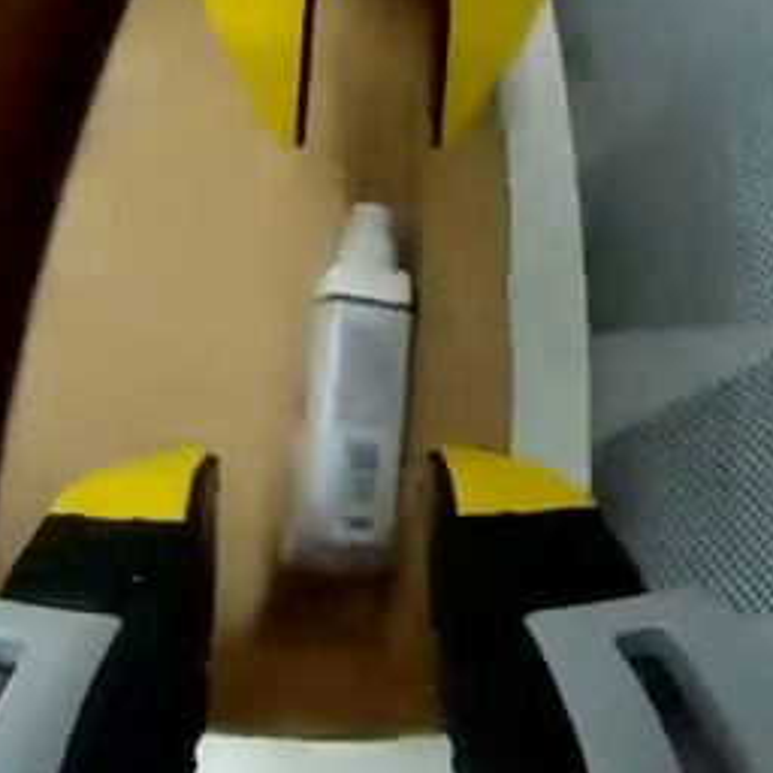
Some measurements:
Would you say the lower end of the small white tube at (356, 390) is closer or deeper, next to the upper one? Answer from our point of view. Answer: Closer
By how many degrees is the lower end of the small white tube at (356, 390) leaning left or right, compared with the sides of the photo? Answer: Left by 6°
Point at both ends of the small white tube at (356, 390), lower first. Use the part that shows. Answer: (336, 574) and (372, 203)
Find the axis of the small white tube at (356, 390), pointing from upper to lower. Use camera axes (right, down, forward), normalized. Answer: (-0.07, 0.98, -0.20)
